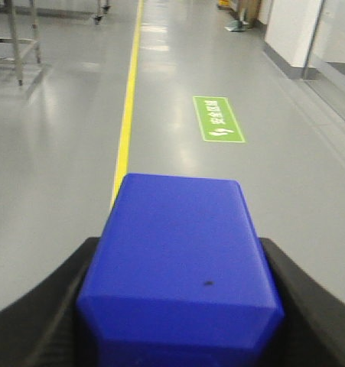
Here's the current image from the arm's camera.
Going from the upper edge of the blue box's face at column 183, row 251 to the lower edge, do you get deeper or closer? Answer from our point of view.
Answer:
Closer.
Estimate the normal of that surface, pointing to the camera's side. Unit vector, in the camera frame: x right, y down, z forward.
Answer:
(0.06, -0.91, -0.42)
